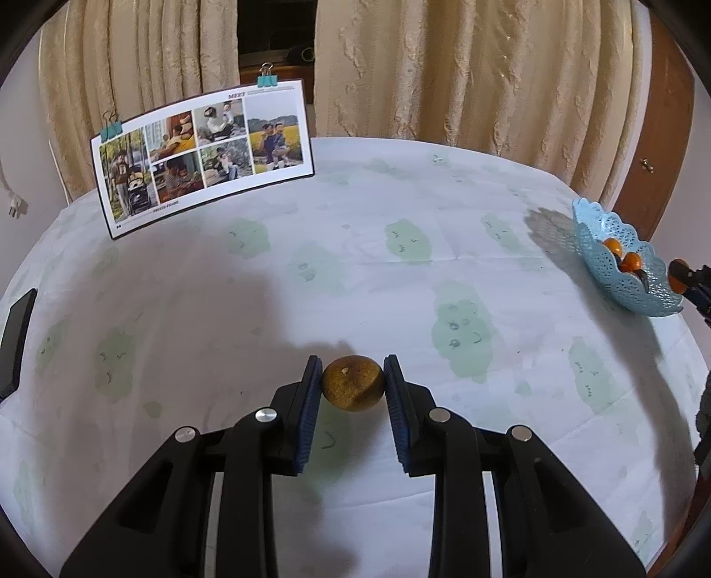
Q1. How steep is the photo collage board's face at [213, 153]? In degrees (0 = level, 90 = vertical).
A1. 72°

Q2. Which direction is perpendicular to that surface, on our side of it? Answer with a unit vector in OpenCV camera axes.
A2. (0.48, 0.40, -0.78)

